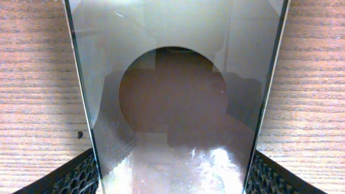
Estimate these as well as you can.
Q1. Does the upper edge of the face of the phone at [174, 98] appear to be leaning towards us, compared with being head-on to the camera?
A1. Yes

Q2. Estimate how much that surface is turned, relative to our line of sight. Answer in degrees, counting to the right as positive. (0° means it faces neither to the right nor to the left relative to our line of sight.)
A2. 0

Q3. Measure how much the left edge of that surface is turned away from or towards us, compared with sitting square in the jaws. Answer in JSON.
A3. {"direction": "none", "degrees": 0}

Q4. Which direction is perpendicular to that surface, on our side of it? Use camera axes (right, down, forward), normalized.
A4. (-0.02, 0.34, -0.94)

